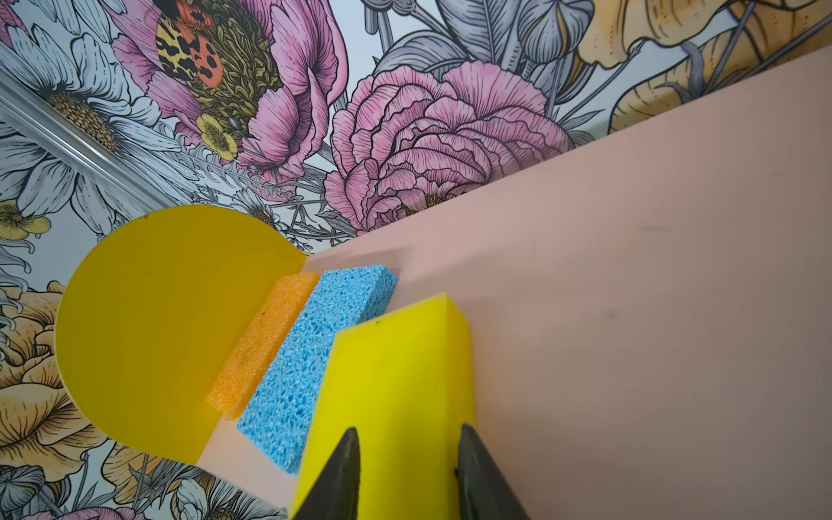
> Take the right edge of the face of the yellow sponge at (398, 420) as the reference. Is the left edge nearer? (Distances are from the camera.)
no
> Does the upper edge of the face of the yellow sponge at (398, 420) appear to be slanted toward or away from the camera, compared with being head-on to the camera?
away
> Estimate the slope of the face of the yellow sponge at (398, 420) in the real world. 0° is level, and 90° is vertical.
2 deg
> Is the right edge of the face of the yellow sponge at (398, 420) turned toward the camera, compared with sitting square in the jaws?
yes
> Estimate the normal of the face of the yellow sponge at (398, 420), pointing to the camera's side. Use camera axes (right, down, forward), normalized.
[-0.53, -0.61, -0.59]
